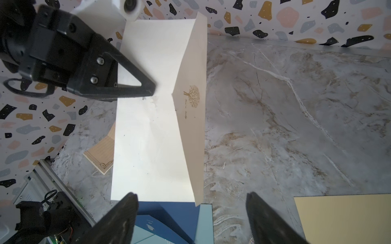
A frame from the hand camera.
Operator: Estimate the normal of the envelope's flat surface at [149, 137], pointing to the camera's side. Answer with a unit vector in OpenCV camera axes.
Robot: [-0.11, 0.00, -0.99]
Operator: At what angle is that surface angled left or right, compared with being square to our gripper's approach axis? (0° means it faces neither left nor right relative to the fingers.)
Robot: 8° left.
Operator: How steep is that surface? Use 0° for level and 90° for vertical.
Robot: 24°.
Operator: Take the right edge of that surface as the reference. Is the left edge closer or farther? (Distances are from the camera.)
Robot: Farther.
